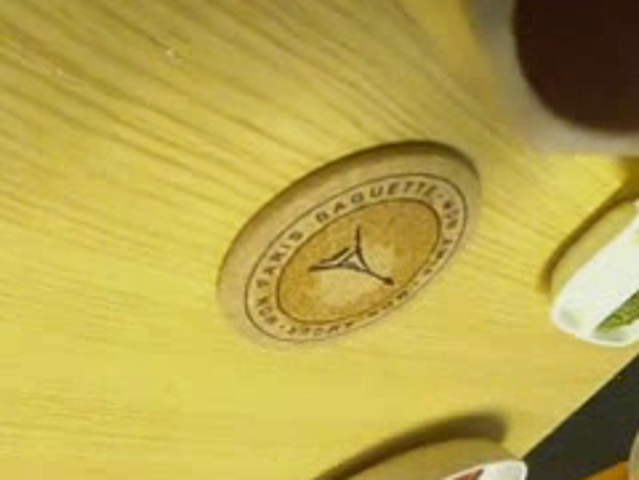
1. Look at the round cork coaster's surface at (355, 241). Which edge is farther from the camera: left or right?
right
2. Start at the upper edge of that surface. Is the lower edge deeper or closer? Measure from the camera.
deeper
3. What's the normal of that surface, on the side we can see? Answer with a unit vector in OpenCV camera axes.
(0.50, 0.63, -0.59)
